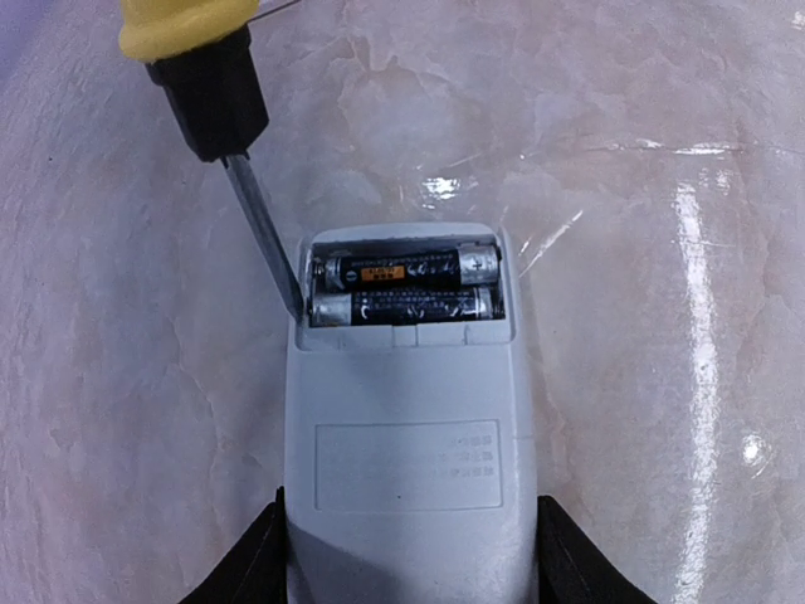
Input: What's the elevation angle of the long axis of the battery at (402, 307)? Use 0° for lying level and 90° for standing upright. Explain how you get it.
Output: Ends: right (494, 304); left (310, 311)
Axis, left to right (right, down, forward): [1.00, -0.04, -0.03]
Up: [-0.28, -0.24, -0.93]
Result: 14°
